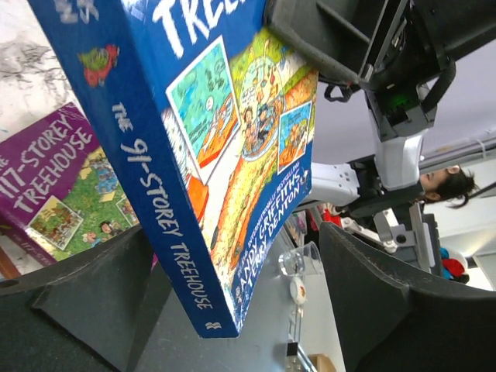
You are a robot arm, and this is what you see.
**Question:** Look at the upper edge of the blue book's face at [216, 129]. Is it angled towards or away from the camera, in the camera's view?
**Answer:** Towards.

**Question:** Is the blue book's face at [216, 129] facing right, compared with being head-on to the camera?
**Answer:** Yes.

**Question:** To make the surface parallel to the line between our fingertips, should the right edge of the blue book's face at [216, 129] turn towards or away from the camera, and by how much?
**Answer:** Turn it towards the camera by 65°.

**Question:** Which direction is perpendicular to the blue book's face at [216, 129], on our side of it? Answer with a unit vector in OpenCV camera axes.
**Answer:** (0.91, 0.16, -0.39)

